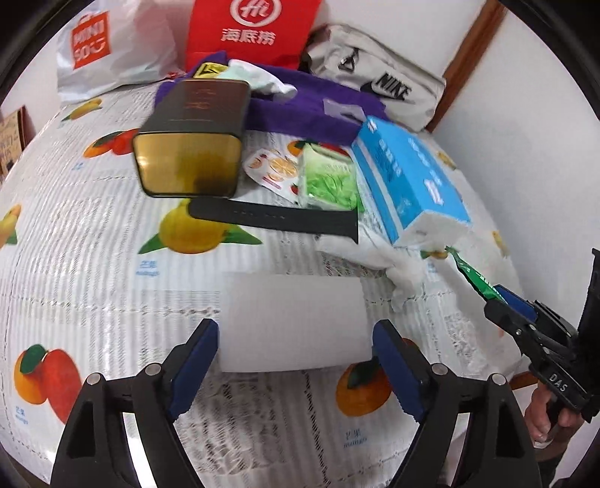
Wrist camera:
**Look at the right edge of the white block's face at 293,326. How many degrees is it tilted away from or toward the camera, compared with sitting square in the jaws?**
Away from the camera by 12°

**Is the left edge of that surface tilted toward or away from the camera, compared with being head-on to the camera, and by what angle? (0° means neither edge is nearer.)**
Toward the camera by 12°

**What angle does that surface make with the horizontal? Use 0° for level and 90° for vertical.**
8°

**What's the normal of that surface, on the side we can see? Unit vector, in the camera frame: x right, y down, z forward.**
(0.23, -0.44, -0.87)

